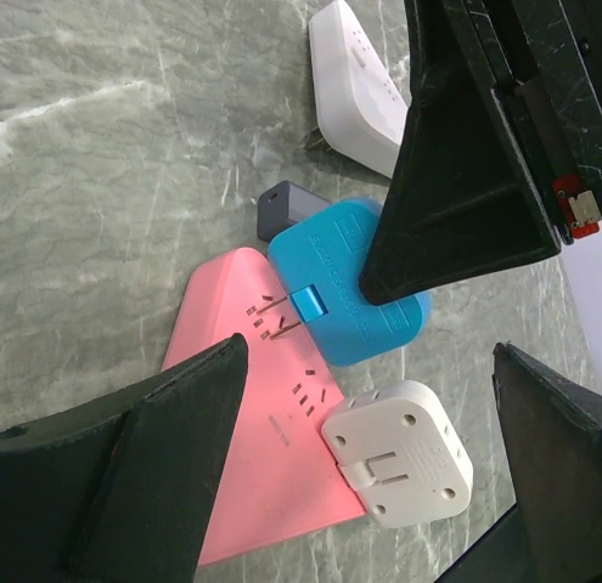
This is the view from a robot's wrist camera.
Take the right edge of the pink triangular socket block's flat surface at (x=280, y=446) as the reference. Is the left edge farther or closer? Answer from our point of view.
closer

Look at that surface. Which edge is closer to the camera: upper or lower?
lower

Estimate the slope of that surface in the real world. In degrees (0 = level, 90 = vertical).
10°

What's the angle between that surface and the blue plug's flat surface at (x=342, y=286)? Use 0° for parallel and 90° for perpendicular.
84°

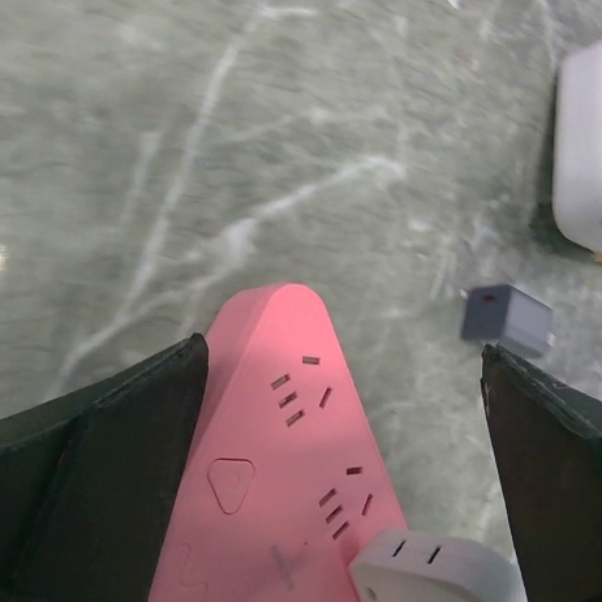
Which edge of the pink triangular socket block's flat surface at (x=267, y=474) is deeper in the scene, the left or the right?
right

